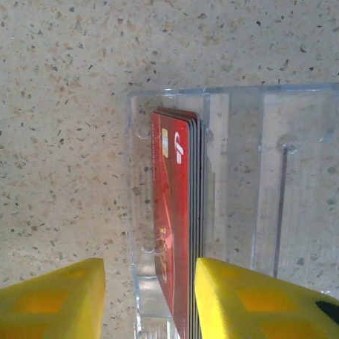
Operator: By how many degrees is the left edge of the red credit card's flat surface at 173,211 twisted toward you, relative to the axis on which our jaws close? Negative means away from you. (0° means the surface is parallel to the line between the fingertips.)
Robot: -78
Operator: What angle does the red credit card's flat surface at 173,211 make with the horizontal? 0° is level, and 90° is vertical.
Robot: 79°
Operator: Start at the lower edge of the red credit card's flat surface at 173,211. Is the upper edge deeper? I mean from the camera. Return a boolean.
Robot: False
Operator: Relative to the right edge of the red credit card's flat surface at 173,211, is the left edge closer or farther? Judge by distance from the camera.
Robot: Farther
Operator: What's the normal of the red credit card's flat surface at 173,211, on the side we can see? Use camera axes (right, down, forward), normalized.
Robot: [-0.96, 0.08, -0.26]
